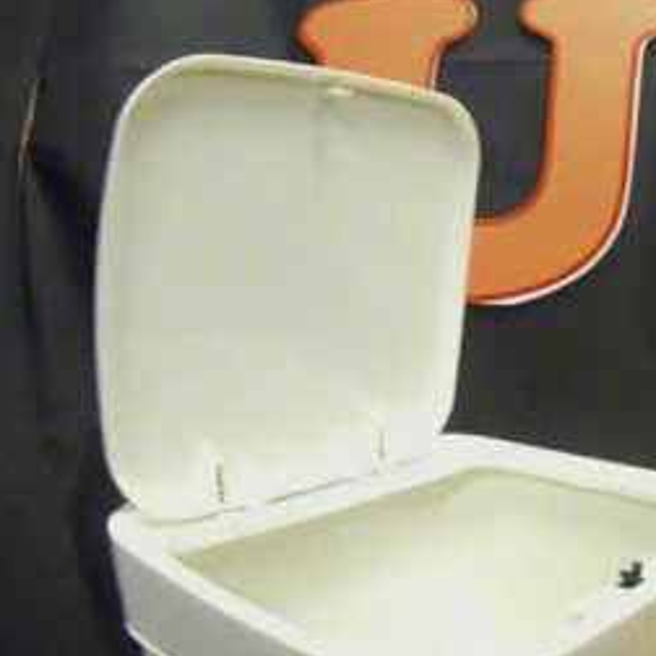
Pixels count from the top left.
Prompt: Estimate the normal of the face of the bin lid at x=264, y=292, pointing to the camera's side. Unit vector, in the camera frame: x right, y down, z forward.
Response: (0.65, 0.12, -0.75)

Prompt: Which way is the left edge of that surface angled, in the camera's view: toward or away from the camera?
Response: Toward the camera.

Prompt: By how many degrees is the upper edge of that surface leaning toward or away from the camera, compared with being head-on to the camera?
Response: Toward the camera by 6°.

